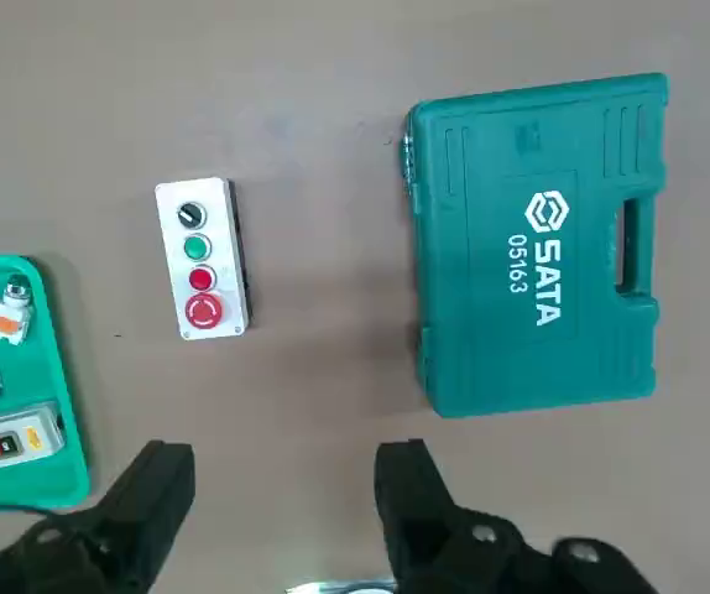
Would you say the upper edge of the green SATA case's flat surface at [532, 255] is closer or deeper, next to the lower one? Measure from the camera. Closer
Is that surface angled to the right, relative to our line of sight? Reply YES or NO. YES
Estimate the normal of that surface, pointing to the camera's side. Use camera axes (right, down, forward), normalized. (0.07, 0.21, -0.97)
